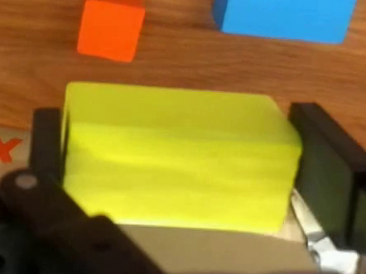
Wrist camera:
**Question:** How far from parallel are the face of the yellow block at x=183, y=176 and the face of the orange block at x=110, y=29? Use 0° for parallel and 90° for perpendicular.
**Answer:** 10 deg

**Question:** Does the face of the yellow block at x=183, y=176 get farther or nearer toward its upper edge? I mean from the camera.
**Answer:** nearer

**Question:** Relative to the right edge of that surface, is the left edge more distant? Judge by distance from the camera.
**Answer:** no

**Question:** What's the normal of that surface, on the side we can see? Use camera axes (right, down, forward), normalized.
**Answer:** [0.17, 0.47, -0.87]

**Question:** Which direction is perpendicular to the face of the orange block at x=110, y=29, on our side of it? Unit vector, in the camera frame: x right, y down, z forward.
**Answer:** [0.04, 0.56, -0.83]

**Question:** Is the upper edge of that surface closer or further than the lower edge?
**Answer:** closer

